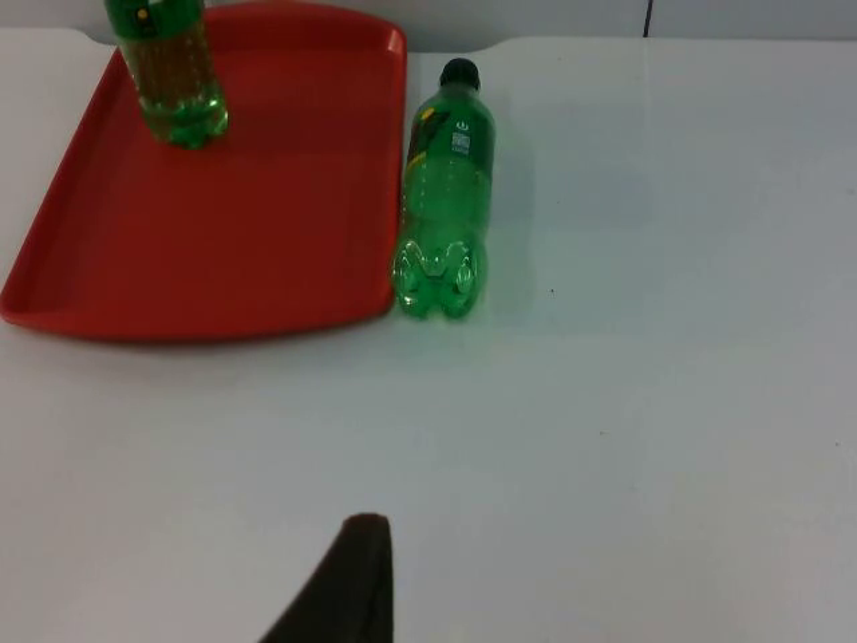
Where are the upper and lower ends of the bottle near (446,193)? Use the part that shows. (455,58) and (437,318)
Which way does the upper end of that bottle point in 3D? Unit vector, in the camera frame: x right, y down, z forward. x=0.06, y=-0.81, z=0.58
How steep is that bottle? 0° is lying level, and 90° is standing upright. 6°
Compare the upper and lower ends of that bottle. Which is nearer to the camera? Lower
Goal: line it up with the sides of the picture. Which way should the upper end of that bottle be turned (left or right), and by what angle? Turn it 4° left
